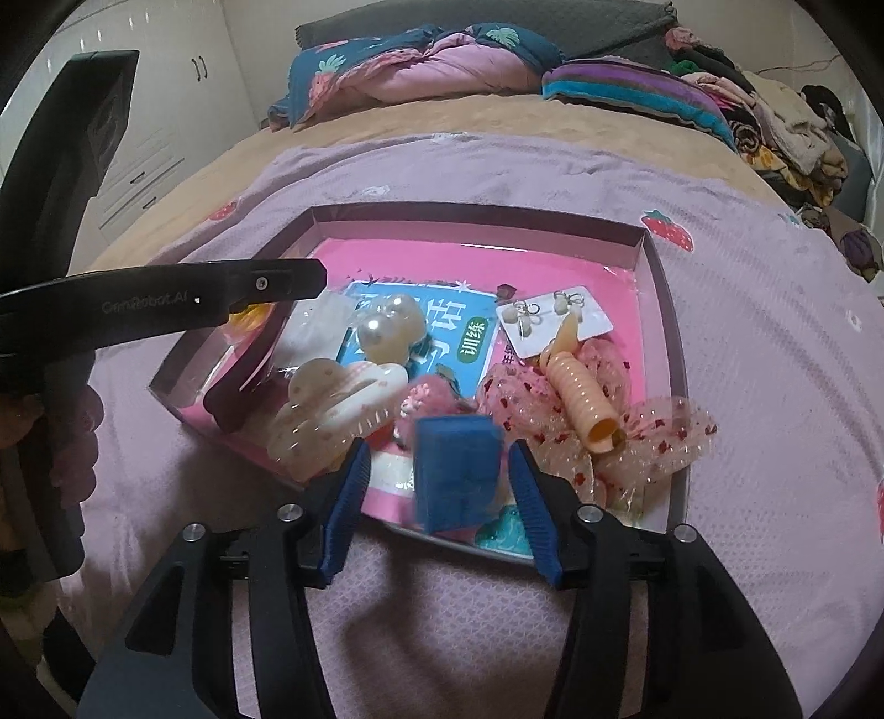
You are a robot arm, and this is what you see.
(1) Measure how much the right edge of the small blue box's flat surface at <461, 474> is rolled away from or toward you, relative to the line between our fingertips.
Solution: 12° away from me.
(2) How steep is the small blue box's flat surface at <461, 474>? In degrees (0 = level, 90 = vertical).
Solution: 33°.
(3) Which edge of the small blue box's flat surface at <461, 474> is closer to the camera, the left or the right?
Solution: The left edge.
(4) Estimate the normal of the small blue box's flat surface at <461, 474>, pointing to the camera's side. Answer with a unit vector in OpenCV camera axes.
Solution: (0.21, -0.21, -0.95)
